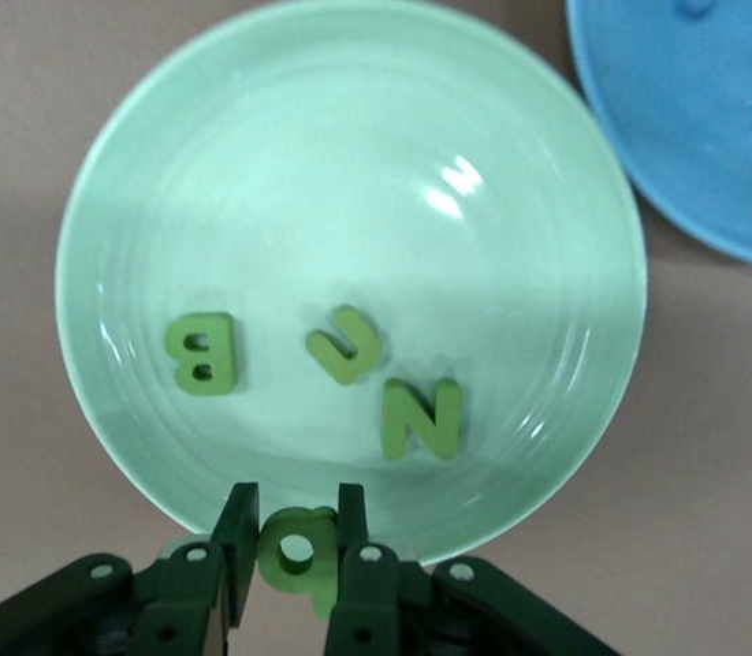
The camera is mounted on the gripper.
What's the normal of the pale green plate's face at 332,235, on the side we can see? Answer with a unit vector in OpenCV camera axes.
[0.08, 0.24, -0.97]
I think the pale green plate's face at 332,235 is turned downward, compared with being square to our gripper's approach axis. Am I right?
yes
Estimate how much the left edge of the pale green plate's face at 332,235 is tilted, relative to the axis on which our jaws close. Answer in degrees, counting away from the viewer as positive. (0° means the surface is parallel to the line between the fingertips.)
0
